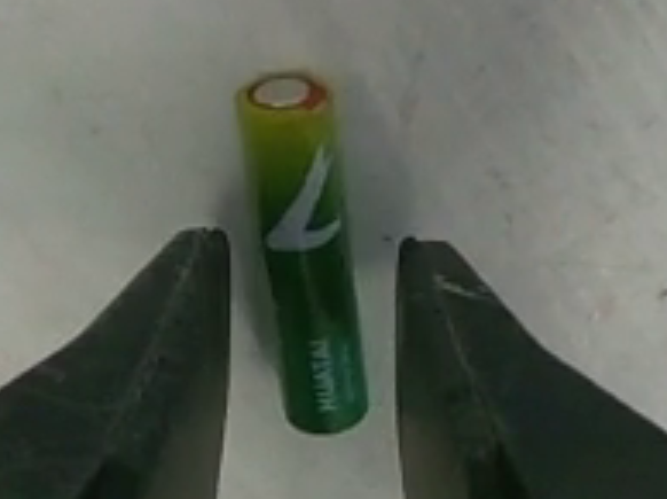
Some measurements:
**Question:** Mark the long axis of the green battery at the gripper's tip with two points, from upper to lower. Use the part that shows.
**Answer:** (x=279, y=73) and (x=334, y=432)

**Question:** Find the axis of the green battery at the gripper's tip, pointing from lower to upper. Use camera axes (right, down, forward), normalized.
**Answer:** x=-0.12, y=-0.84, z=-0.52

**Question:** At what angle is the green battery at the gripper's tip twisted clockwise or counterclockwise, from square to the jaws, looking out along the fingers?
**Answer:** 8° counterclockwise

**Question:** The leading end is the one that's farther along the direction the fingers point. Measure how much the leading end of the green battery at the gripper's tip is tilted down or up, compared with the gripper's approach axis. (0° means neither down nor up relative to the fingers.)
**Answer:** 66° up

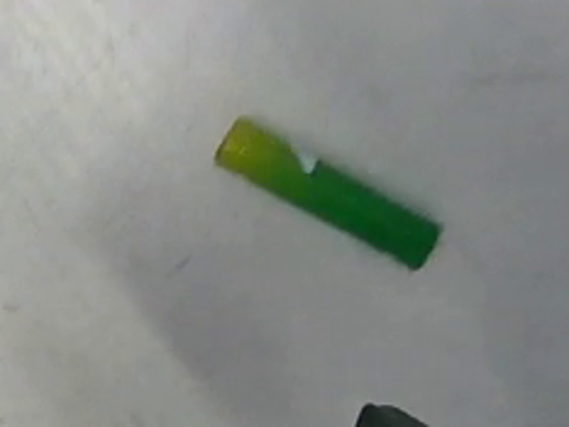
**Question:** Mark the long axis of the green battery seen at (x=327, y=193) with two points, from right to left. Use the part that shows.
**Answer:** (x=432, y=250) and (x=224, y=137)

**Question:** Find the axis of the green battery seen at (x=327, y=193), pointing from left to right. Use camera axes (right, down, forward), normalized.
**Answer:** x=0.87, y=0.49, z=0.02

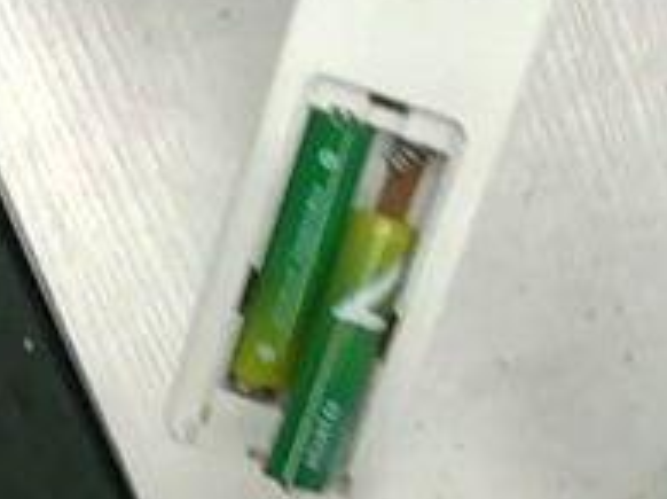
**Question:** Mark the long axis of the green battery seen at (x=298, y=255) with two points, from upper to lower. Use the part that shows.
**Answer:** (x=345, y=114) and (x=253, y=394)

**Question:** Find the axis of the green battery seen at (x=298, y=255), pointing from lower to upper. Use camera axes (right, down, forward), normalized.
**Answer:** x=0.31, y=-0.93, z=-0.19

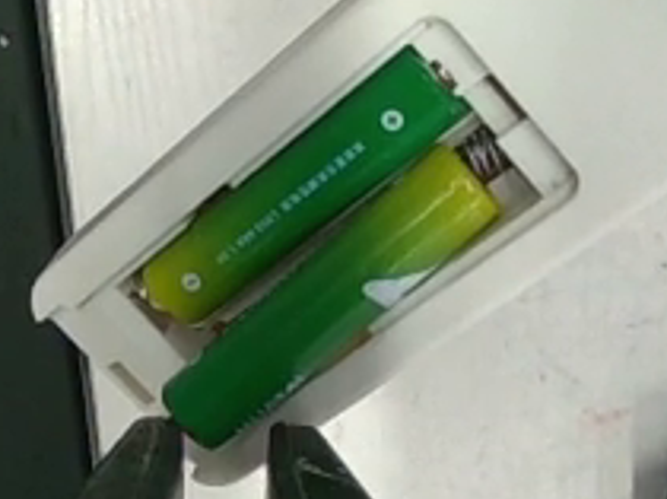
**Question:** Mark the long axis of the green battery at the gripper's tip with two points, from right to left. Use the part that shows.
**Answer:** (x=443, y=78) and (x=152, y=305)

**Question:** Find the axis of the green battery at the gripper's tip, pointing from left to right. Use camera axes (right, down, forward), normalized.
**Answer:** x=0.74, y=-0.55, z=-0.39

